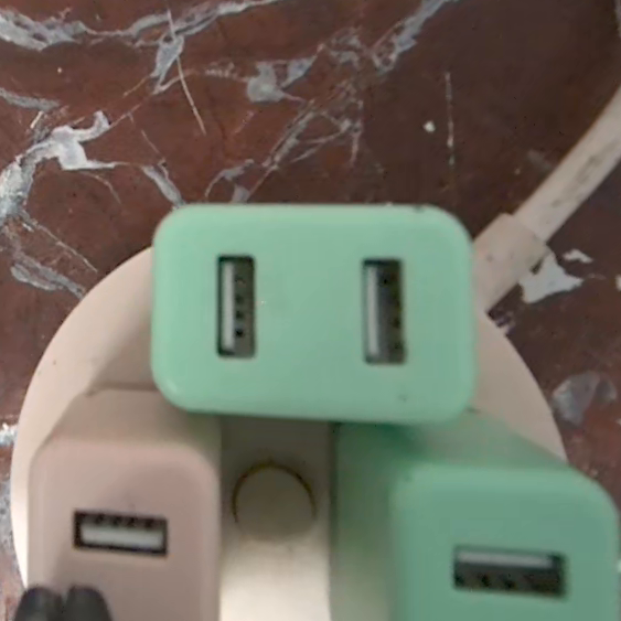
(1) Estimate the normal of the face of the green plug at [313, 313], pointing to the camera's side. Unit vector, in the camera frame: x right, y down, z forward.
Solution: [0.13, 0.00, -0.99]
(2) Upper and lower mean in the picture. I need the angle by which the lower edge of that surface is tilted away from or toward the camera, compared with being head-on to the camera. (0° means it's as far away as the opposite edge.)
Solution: 0°
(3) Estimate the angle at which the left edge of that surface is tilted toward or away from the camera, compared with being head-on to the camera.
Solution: toward by 8°
